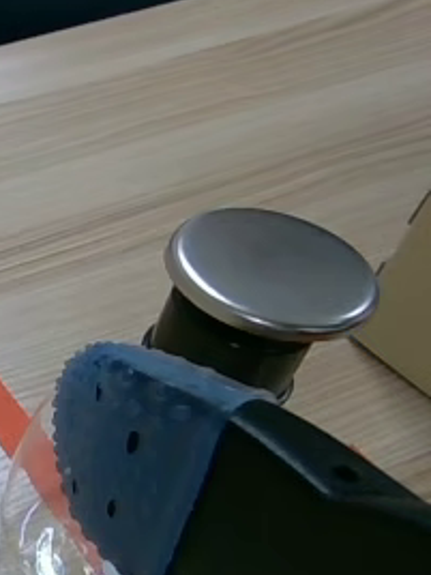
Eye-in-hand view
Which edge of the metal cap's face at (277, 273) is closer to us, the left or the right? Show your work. Normal (right, down, forward): [0.30, -0.72, -0.62]
Result: the left edge
